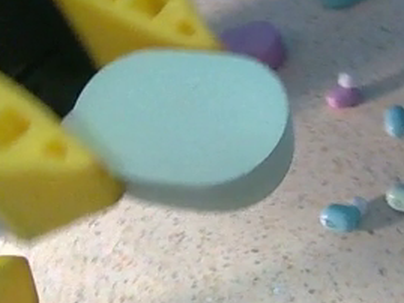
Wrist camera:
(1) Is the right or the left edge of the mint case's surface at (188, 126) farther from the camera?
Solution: Left
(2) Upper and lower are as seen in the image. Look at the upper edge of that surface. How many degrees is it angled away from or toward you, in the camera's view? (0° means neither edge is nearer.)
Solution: 28° away
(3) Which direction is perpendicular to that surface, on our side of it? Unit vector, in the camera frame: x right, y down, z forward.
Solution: [-0.15, -0.43, -0.89]
